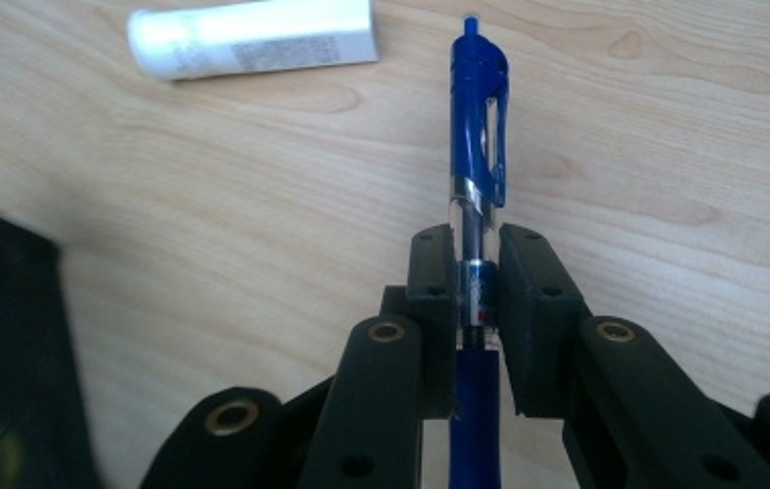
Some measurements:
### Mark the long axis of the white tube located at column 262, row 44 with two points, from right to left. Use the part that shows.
column 376, row 38 and column 130, row 51

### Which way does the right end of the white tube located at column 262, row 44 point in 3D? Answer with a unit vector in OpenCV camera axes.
x=0.99, y=-0.05, z=-0.09

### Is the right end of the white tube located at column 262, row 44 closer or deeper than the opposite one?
Closer

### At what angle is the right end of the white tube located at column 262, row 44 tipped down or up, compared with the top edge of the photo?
Up by 3 deg

